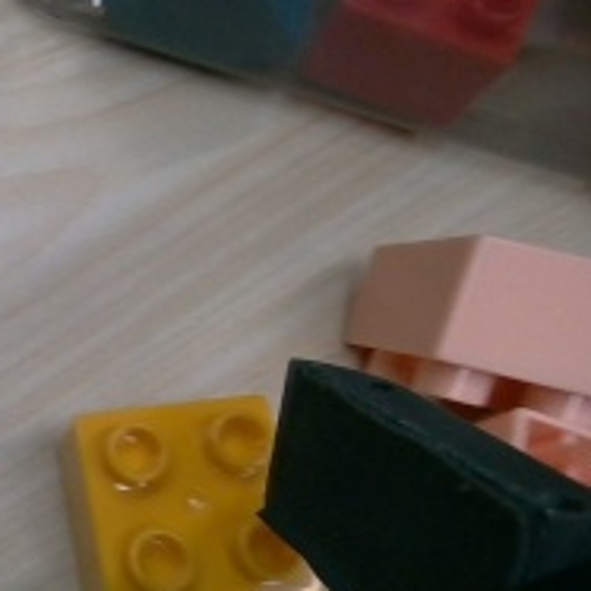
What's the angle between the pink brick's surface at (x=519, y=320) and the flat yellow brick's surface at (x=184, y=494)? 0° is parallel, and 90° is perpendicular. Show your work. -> Normal (right, down, forward): (0.30, -0.03, -0.95)
Other normal: (0.44, -0.32, -0.84)
Result: 20 degrees
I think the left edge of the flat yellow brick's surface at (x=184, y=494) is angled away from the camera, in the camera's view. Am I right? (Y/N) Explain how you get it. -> Normal (right, down, forward): (0.44, -0.32, -0.84)
Result: N
